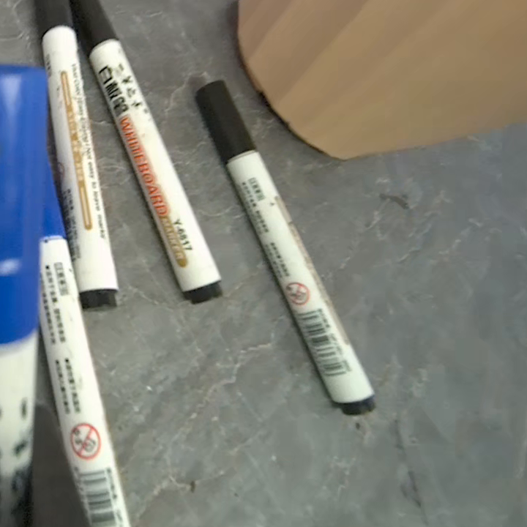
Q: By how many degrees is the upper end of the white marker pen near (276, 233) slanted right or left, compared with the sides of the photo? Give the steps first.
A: Ends: upper (206, 84); lower (362, 413)
Result: 26° left
